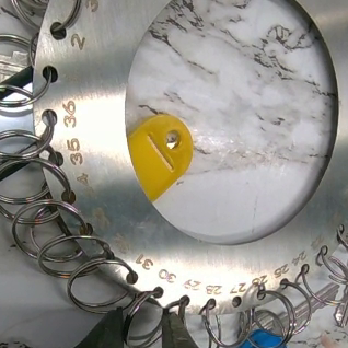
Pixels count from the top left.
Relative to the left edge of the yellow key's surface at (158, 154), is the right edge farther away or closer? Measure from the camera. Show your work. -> Normal (right, down, forward): [0.44, 0.03, -0.90]
Result: Farther away.
